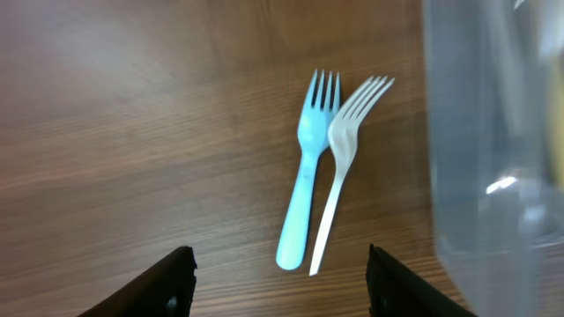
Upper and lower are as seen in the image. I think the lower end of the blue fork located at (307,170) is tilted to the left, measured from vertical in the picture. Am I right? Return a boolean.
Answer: true
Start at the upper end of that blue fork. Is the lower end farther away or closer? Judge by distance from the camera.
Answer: farther away
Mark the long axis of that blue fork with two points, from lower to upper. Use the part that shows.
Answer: (287,269) and (326,71)
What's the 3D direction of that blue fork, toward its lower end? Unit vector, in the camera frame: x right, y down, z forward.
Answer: x=-0.14, y=0.91, z=0.38
